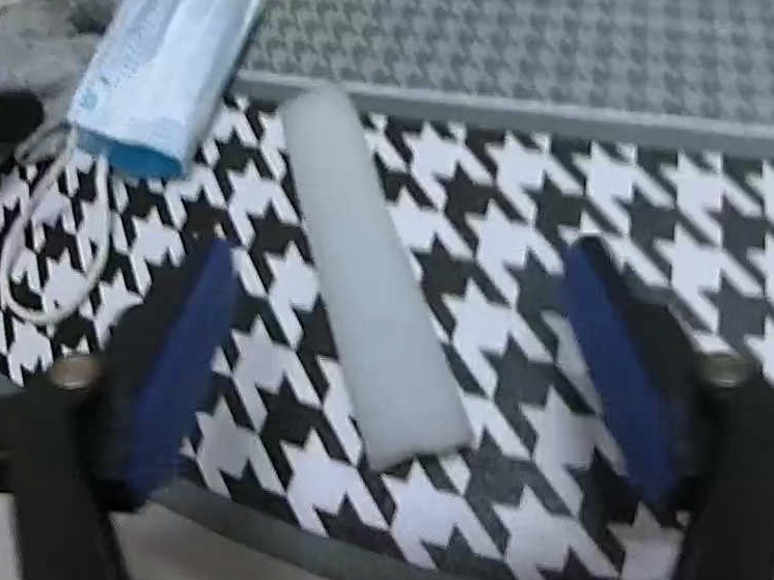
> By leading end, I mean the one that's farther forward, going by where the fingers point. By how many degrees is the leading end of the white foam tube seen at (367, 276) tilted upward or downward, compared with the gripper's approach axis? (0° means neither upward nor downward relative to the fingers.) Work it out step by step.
Ends: upper (312, 90); lower (427, 458)
Axis, lower to upper (right, down, forward): [-0.28, -0.86, 0.43]
Fingers: [0.01, -0.56, 0.83]
Result: 30° up
